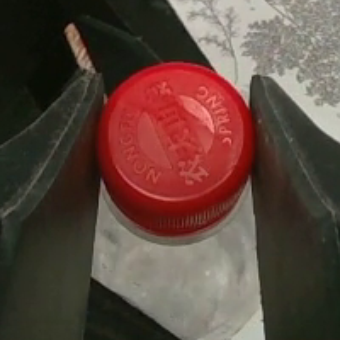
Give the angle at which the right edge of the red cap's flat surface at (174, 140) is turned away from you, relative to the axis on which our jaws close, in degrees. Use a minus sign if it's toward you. 0
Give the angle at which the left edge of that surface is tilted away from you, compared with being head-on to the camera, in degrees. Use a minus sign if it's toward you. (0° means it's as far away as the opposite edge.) 1
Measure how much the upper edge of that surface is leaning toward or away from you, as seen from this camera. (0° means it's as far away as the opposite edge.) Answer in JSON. {"direction": "away", "degrees": 19}
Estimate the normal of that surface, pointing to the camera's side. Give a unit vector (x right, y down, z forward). (-0.02, -0.29, -0.96)
